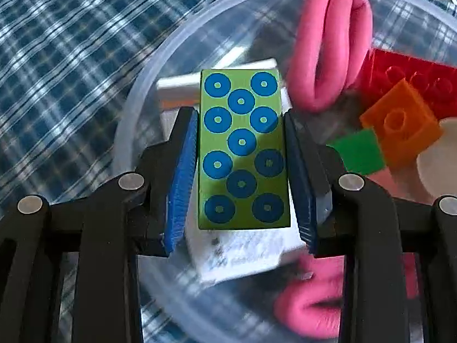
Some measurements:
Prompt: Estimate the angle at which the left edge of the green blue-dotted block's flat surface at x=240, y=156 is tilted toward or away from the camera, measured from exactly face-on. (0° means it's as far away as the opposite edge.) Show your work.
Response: Normal (right, down, forward): x=0.01, y=-0.12, z=-0.99
Result: 2° toward

